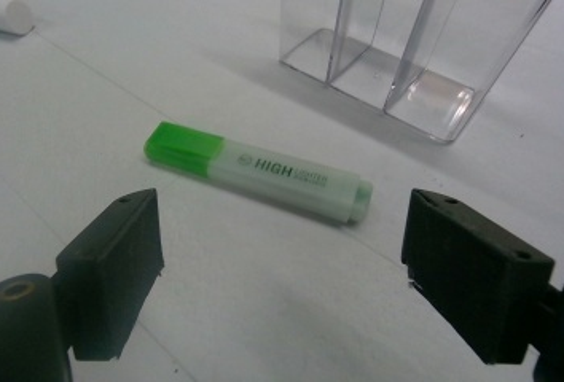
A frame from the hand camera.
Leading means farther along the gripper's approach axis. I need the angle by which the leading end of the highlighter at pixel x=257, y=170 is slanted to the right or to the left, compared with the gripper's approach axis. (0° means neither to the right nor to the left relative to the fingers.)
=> 70 deg left
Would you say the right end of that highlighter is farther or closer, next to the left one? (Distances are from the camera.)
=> Closer
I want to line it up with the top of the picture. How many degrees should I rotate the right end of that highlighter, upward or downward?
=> Turn it 17 deg up
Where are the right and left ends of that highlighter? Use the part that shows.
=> x=368, y=205 and x=147, y=136
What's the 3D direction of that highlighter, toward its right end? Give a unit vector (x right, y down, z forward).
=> [0.94, 0.30, -0.17]
